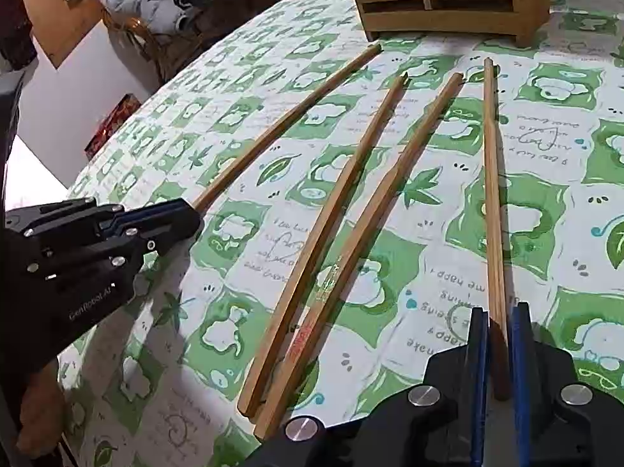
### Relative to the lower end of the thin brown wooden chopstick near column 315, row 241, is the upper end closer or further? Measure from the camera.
further

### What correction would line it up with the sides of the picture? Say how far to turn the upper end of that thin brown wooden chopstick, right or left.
turn it 25° left

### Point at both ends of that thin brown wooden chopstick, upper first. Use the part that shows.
column 408, row 75 and column 247, row 416

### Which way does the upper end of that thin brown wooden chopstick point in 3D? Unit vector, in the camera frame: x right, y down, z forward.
x=0.41, y=-0.81, z=0.42

